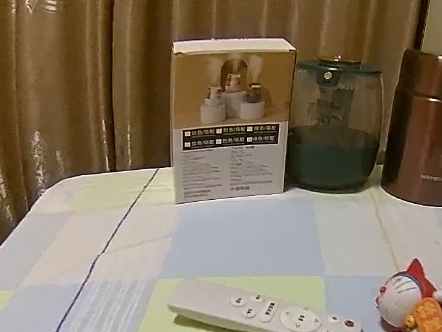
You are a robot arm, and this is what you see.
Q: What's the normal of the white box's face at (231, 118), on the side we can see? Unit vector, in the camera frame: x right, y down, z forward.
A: x=0.11, y=0.30, z=-0.95
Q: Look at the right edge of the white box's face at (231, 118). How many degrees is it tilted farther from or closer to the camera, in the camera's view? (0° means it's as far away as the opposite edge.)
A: 7 deg farther
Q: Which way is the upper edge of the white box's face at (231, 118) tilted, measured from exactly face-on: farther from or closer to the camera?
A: closer
